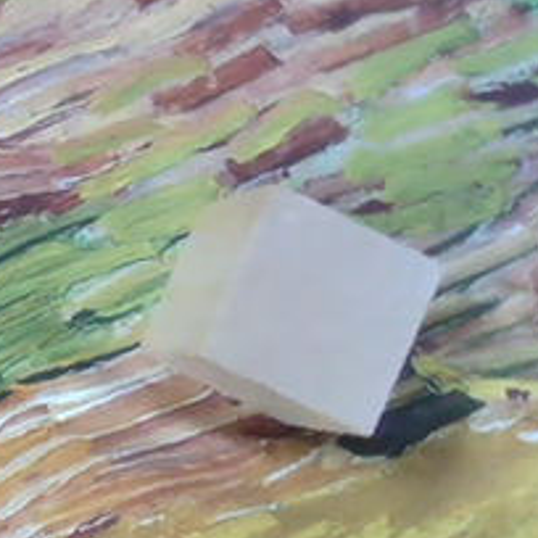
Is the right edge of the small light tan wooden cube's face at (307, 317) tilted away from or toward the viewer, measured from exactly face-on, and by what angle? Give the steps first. Normal (right, down, forward): x=0.40, y=-0.05, z=-0.92
Result: 25° away from the viewer
